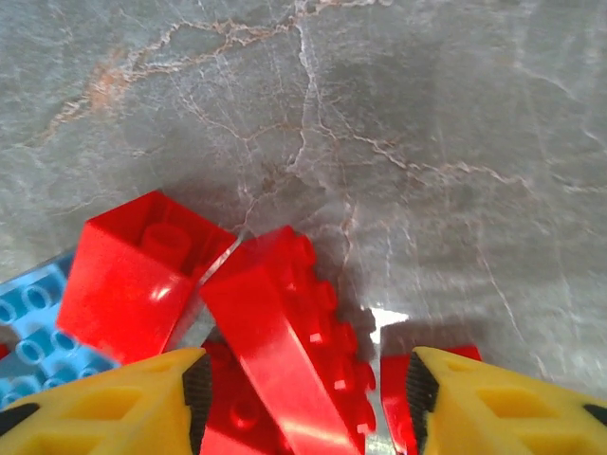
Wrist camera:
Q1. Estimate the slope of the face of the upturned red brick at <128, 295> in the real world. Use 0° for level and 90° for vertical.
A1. 2°

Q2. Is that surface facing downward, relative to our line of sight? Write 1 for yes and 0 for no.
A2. 1

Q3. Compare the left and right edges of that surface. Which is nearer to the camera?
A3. right

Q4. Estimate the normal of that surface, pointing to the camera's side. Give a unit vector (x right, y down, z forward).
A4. (-0.15, 0.32, -0.94)

